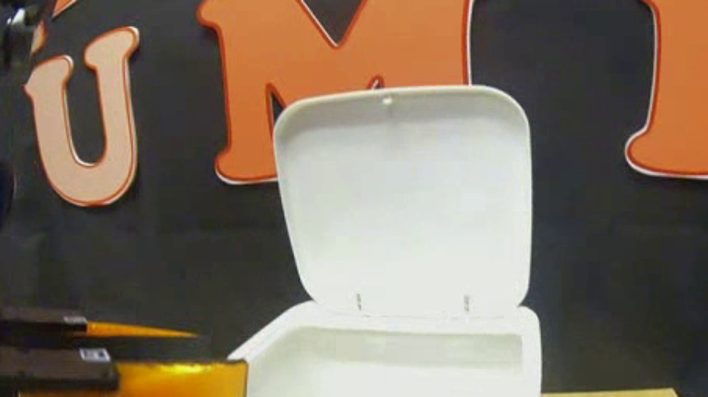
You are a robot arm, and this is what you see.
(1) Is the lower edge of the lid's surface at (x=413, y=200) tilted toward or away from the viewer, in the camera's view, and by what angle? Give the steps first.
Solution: Normal (right, down, forward): [-0.33, 0.26, -0.90]
Result: 16° away from the viewer.
